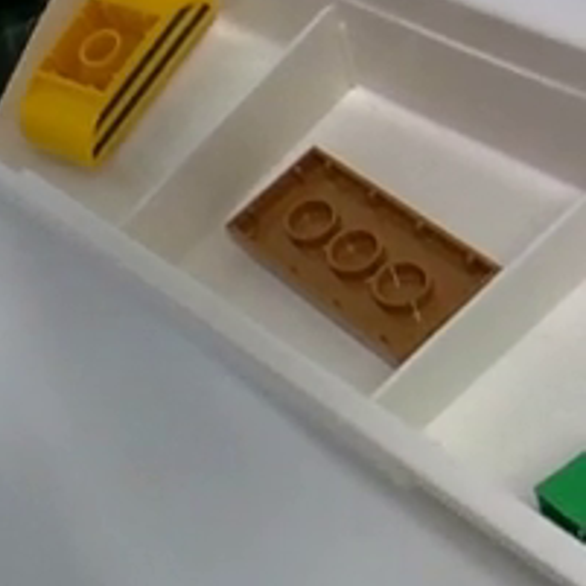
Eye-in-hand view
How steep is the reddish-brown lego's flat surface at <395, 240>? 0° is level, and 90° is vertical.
2°.
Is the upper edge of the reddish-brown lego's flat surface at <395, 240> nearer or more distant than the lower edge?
More distant.
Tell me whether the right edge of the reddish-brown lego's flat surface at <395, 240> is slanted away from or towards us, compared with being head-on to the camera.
Towards.
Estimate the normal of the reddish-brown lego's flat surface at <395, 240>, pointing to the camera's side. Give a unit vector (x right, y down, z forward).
(-0.22, -0.43, -0.88)
